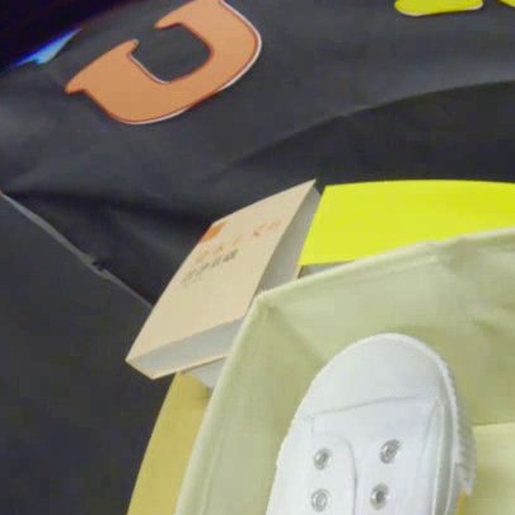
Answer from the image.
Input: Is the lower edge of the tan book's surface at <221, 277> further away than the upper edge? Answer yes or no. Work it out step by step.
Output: Normal (right, down, forward): [-0.58, -0.70, -0.41]
Result: No
